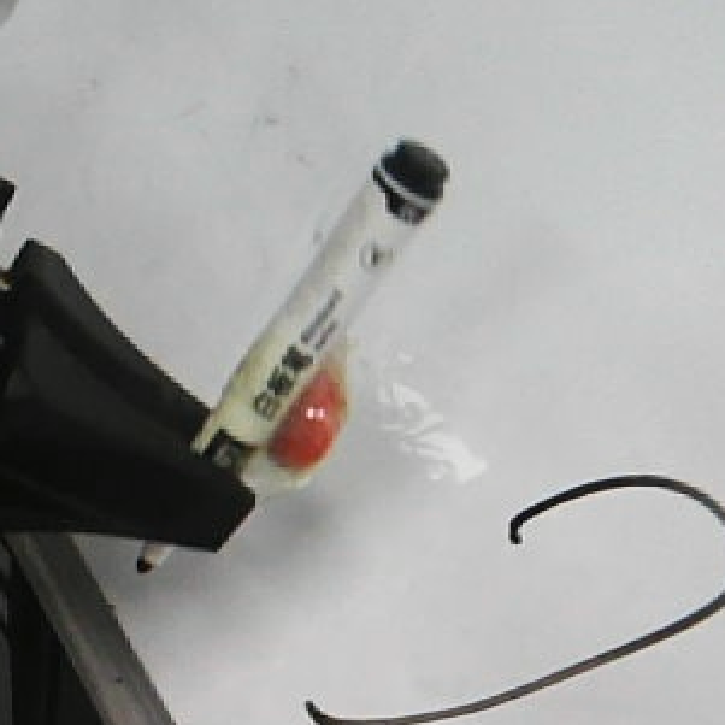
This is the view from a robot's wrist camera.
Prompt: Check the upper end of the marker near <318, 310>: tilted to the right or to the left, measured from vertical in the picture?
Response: right

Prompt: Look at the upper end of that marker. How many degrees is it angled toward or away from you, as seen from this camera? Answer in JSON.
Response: {"direction": "toward", "degrees": 27}

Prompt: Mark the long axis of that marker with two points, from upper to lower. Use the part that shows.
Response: <428, 148> and <213, 463>

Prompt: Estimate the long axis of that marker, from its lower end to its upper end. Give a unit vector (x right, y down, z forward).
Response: (0.53, -0.72, -0.45)

